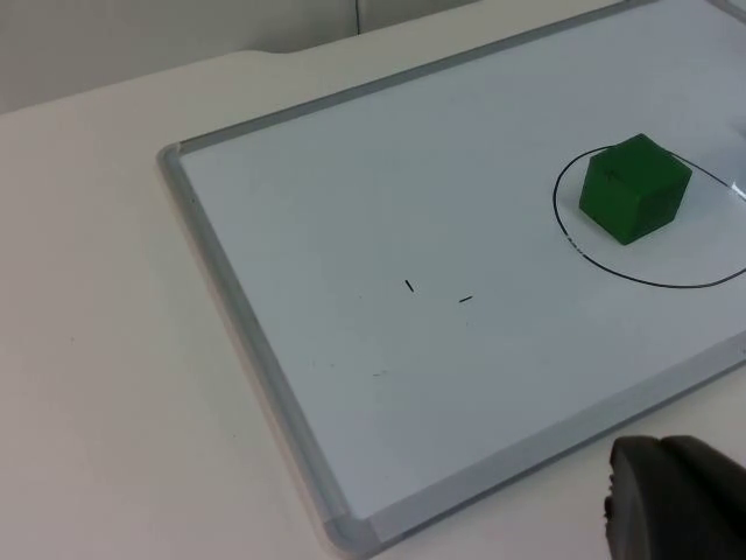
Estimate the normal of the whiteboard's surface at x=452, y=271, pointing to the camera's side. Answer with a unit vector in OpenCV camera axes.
x=-0.05, y=-0.67, z=-0.74
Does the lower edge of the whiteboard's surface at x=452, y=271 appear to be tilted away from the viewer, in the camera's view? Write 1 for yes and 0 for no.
0
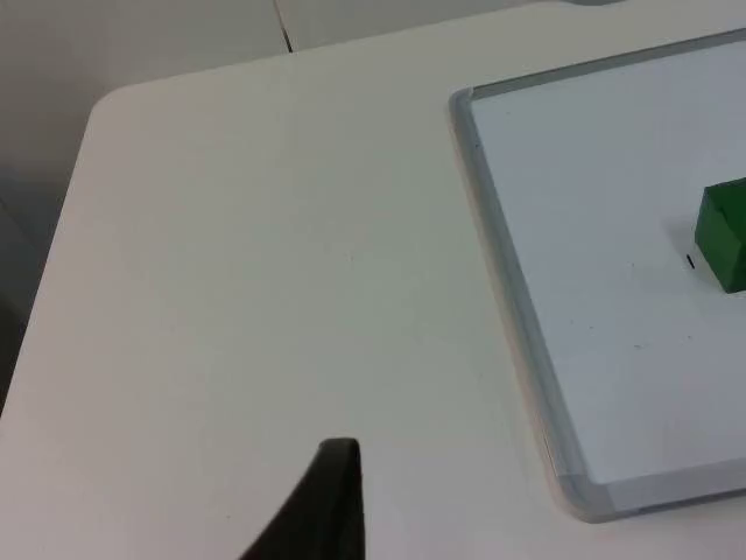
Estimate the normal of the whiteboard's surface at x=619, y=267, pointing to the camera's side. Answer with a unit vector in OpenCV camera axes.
x=-0.18, y=-0.65, z=-0.74
